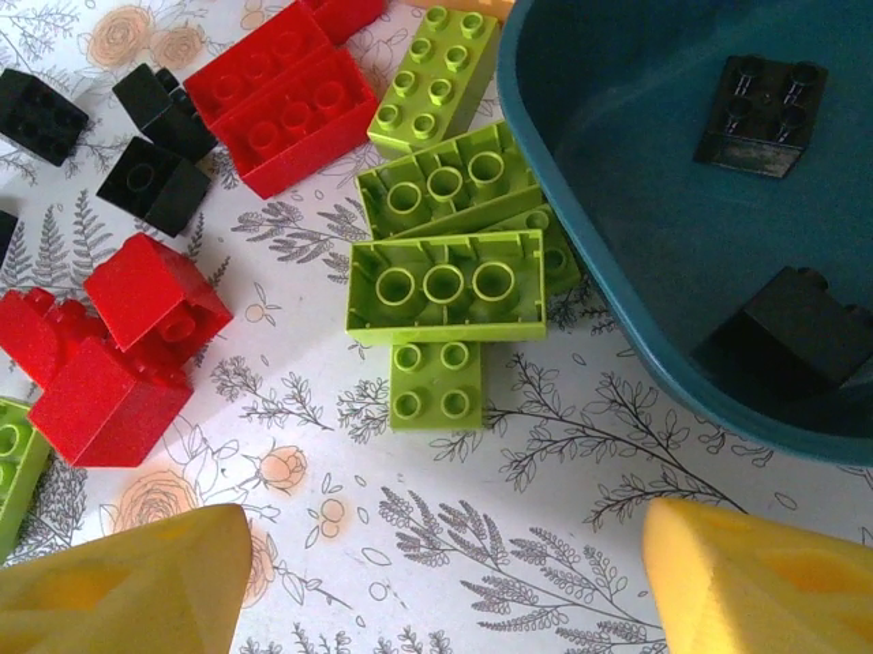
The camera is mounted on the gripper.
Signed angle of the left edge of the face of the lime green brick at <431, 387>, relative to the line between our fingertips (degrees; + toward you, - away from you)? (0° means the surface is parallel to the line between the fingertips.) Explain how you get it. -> Normal (right, down, forward): [-0.19, -0.25, -0.95]
Line between the fingertips: [1.00, -0.02, -0.01]
Result: -10
